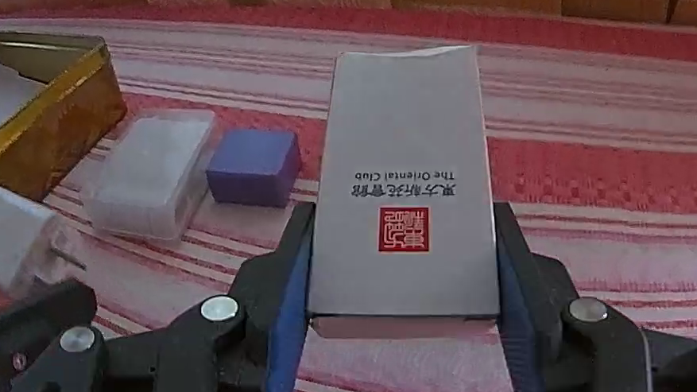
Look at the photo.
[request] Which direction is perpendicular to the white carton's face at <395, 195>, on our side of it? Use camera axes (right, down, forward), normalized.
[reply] [-0.18, -0.44, -0.88]
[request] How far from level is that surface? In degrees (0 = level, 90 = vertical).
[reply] 20°
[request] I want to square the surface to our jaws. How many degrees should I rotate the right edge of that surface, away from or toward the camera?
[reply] turn it 5° away from the camera
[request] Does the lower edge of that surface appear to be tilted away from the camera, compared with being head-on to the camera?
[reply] no
